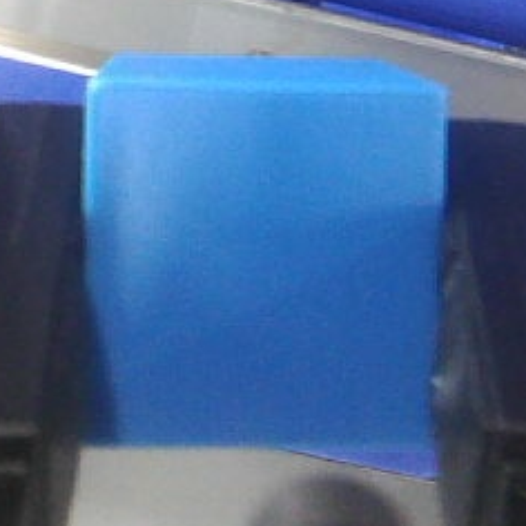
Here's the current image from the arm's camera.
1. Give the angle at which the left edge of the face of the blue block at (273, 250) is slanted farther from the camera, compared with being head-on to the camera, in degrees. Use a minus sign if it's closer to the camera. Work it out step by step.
Normal (right, down, forward): [0.04, 0.31, -0.95]
Result: -3
